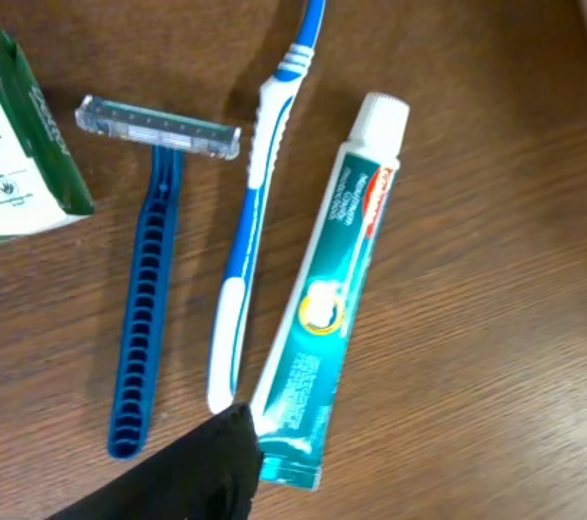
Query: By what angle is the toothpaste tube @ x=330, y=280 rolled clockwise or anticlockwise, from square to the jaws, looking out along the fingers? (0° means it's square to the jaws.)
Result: clockwise by 19°
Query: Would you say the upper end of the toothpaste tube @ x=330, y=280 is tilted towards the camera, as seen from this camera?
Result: yes
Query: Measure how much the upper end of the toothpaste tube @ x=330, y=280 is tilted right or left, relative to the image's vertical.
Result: right by 17°
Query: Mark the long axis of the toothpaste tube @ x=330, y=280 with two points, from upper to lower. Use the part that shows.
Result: x=389, y=96 and x=267, y=481
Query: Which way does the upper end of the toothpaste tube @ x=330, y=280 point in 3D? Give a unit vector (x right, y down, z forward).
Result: x=0.28, y=-0.95, z=-0.13
